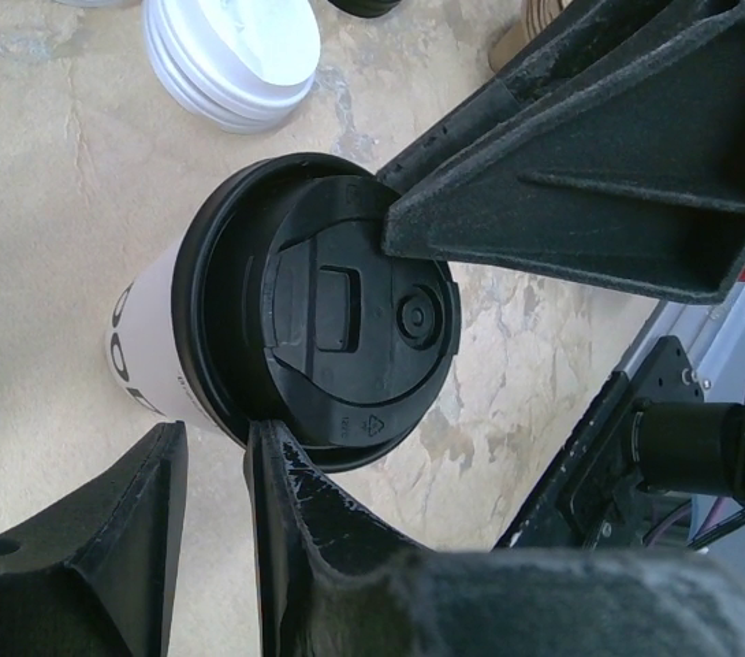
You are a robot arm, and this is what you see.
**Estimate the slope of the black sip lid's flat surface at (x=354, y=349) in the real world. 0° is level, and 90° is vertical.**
2 deg

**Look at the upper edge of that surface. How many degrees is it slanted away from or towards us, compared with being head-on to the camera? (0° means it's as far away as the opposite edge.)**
Away from us by 2 deg

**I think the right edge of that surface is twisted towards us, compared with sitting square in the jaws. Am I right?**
No

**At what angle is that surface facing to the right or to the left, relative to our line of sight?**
To the right by 40 deg

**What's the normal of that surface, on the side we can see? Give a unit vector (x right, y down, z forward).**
(0.67, -0.06, -0.74)

